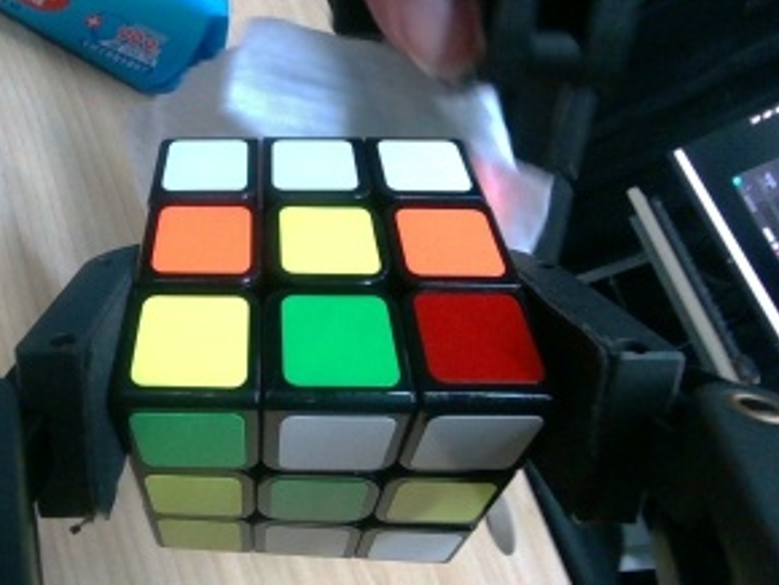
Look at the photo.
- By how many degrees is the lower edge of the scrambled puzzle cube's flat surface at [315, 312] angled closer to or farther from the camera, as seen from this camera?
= closer by 36°
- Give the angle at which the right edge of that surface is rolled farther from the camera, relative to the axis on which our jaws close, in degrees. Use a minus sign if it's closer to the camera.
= -2
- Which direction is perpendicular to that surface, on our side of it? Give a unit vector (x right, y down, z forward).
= (0.14, -0.61, -0.78)
